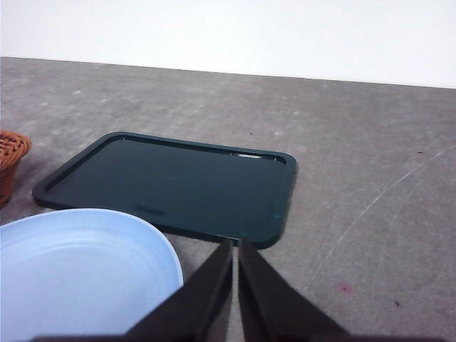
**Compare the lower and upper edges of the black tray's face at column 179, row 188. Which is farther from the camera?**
The upper edge.

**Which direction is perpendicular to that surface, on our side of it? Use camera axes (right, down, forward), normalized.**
(-0.01, -0.84, -0.55)

